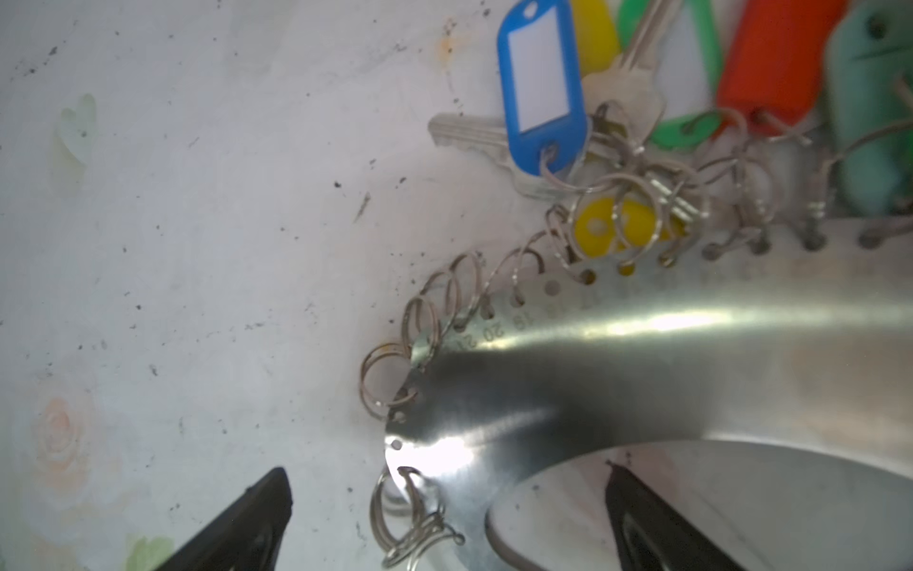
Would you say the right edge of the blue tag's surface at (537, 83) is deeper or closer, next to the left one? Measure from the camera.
Closer.
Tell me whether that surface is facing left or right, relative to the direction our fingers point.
Left.
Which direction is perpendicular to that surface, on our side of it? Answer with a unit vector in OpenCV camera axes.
(-0.41, -0.04, -0.91)
